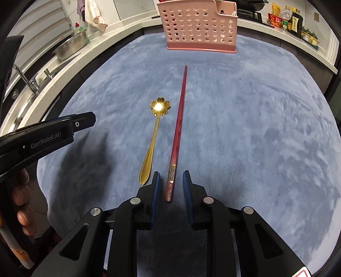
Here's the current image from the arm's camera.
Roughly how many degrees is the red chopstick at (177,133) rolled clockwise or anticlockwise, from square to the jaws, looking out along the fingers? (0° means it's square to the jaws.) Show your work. Ends: upper (186,65); lower (168,202)
Axis, lower to upper (right, down, forward): x=0.14, y=-0.86, z=0.50
Fingers: x=0.00, y=-0.22, z=0.98
Result: Clockwise by 11 deg.
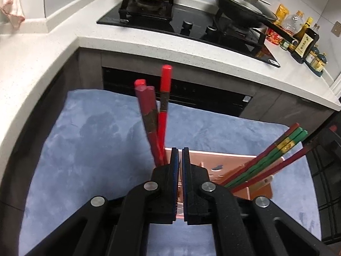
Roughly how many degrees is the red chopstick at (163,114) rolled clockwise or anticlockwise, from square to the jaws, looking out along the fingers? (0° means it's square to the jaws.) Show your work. Ends: lower (160,163); upper (167,64)
Axis, upper to lower (right, down, forward): x=-0.08, y=0.87, z=0.49
Fingers: x=0.04, y=-0.38, z=0.92
Result: Clockwise by 5 deg.
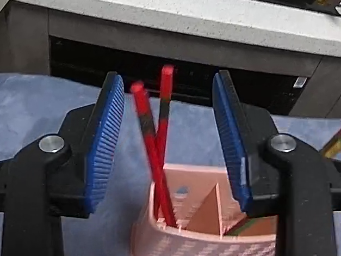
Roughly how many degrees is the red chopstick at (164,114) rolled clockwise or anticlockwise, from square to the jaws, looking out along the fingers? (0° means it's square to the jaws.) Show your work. Ends: upper (168,64); lower (159,163)
Axis, lower to upper (right, down, forward): x=0.08, y=-0.84, z=-0.54
Fingers: x=-0.02, y=-0.62, z=0.78
Result: Clockwise by 4 deg.
